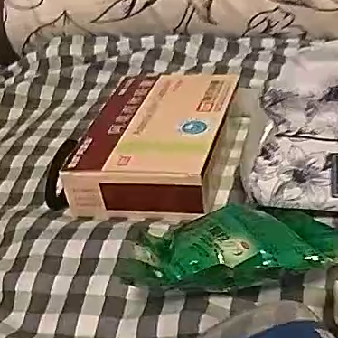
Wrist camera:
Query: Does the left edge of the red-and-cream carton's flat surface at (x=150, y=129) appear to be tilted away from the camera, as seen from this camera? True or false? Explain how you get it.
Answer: Normal (right, down, forward): x=-0.13, y=-0.79, z=-0.59
Result: true
